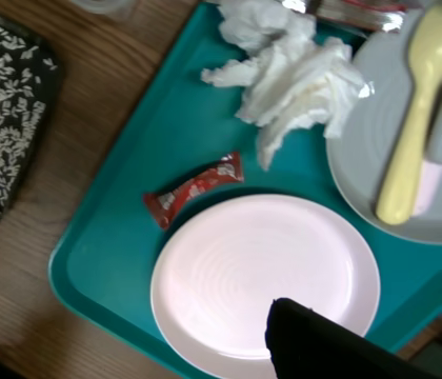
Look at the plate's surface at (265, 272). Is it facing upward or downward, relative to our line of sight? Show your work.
Normal (right, down, forward): x=0.17, y=0.29, z=-0.94
Result: down
